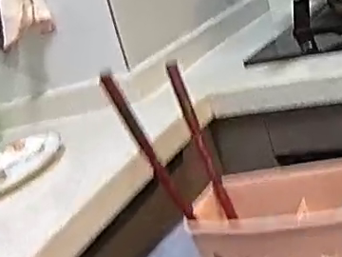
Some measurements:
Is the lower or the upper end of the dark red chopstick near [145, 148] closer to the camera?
upper

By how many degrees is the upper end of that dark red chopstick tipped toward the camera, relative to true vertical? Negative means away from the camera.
-4

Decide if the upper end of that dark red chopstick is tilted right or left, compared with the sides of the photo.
left

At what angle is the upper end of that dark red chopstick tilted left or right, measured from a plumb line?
left by 9 deg

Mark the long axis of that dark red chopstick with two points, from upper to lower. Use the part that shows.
[103, 72] and [191, 221]

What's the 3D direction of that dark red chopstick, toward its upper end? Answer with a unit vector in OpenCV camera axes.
[-0.50, -0.84, -0.21]

